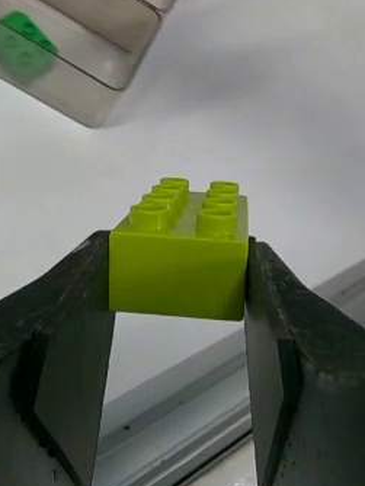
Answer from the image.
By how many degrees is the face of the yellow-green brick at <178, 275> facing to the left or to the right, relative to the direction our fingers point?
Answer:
To the left by 6°.
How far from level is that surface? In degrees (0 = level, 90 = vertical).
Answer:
46°.
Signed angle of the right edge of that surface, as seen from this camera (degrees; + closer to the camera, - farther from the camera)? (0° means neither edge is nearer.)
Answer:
8
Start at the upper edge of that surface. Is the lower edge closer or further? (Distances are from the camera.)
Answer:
Further.
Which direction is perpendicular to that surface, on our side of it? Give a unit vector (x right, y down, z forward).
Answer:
[-0.12, 0.30, -0.95]
